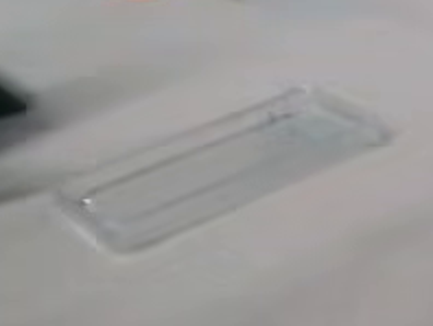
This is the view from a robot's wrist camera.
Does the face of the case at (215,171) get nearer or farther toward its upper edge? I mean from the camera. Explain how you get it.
Normal (right, down, forward): (-0.25, -0.88, -0.41)
Result: Farther.
